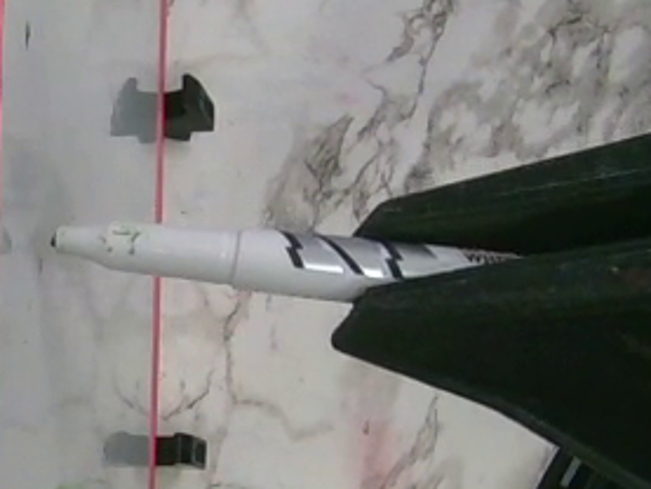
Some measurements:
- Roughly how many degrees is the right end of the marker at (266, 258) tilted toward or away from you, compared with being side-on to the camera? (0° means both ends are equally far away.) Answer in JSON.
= {"direction": "none", "degrees": 0}
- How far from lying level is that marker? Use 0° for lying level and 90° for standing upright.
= 33 degrees
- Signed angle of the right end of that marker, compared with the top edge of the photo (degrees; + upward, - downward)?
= -4
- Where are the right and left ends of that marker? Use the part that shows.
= (508, 275) and (50, 244)
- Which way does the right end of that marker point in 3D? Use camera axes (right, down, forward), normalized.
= x=0.99, y=0.09, z=0.05
